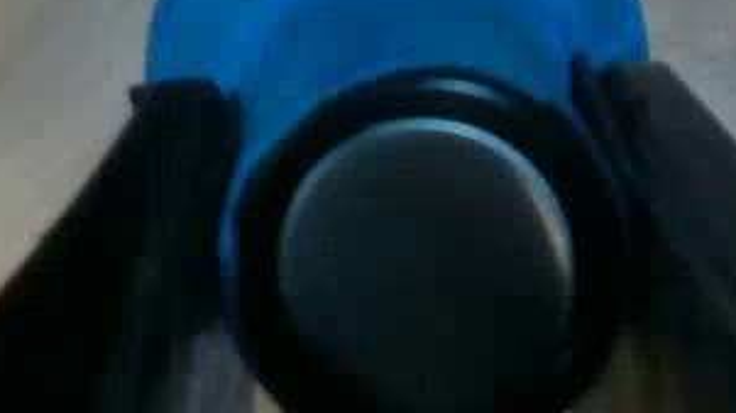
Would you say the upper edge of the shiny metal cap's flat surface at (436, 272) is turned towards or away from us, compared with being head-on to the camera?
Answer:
towards
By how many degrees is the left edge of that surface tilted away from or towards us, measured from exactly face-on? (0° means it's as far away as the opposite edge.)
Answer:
away by 1°
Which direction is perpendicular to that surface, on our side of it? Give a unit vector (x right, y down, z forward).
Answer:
x=-0.06, y=0.26, z=-0.96
